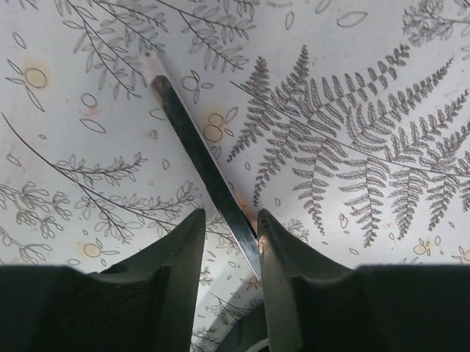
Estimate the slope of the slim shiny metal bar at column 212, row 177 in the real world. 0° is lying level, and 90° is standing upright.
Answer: 1 degree.
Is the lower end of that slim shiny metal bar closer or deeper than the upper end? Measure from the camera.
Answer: Deeper.
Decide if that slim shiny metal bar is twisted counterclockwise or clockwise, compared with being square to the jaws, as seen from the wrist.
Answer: Counterclockwise.
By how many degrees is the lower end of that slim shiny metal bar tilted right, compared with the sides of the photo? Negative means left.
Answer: 29
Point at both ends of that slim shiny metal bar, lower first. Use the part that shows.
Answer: column 266, row 275 and column 156, row 76
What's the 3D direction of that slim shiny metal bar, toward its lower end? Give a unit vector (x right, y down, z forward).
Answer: [0.43, 0.83, 0.35]
